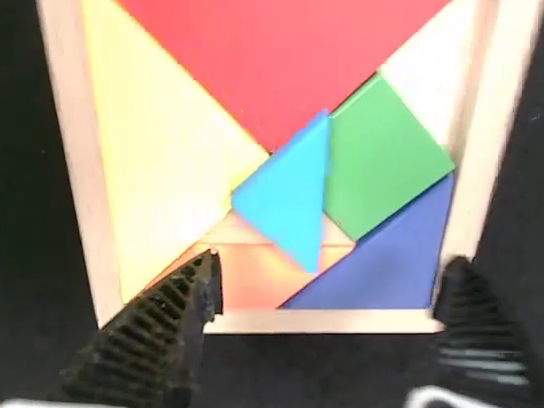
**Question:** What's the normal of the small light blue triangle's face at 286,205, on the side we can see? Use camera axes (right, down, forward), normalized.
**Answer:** [0.07, 0.45, -0.89]

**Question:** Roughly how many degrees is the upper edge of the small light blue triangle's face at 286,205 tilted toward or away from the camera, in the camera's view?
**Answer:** 27° toward

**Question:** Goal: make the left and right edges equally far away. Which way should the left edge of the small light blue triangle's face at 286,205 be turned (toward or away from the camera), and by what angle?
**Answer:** turn it 6° away from the camera

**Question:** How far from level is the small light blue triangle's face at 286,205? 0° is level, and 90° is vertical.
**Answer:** 3°

